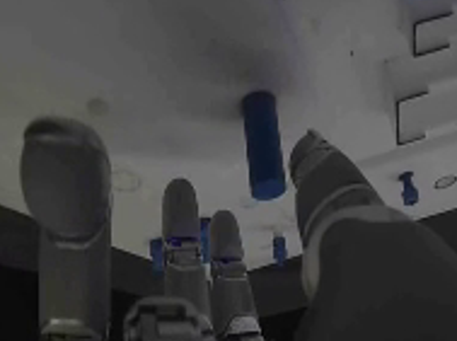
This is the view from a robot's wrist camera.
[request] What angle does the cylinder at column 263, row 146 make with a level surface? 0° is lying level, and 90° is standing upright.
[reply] 89°.
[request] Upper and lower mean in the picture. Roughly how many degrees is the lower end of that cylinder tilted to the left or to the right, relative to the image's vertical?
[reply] Right by 6°.
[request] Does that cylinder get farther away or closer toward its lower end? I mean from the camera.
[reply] Closer.
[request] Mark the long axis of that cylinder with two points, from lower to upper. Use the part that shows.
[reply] column 269, row 199 and column 257, row 92
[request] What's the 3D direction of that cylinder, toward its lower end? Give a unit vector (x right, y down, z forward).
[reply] x=0.09, y=0.88, z=-0.46
